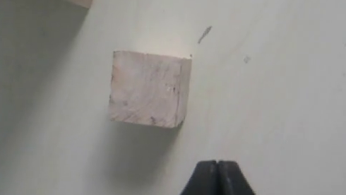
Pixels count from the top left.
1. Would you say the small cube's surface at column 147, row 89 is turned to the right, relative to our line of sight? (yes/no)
no
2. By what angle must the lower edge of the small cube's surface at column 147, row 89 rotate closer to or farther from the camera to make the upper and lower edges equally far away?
turn it 4 degrees closer to the camera
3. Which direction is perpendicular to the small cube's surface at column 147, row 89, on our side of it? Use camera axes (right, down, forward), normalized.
[-0.16, 0.08, -0.98]
